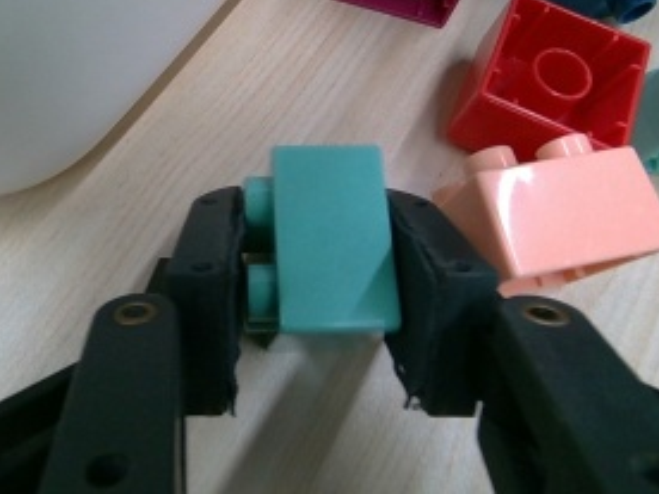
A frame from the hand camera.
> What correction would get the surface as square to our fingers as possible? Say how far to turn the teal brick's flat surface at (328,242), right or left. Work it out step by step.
Normal (right, down, forward): [0.15, -0.27, -0.95]
Fingers: [-0.11, -0.37, 0.92]
Result: Turn it 2 degrees left.
